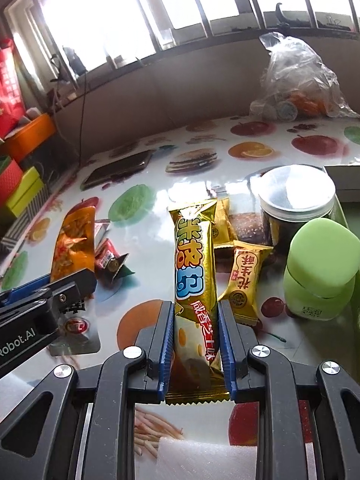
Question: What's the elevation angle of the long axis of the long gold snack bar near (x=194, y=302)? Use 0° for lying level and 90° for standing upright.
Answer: 8 degrees.

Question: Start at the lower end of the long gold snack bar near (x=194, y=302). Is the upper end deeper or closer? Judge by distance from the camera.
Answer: Deeper.

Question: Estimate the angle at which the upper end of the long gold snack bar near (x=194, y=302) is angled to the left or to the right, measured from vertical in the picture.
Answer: To the left by 1 degree.

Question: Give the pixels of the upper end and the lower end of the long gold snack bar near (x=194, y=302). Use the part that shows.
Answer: (x=193, y=199) and (x=195, y=403)

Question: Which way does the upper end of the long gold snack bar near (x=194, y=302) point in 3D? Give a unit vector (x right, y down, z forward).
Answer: [0.02, -0.81, 0.58]

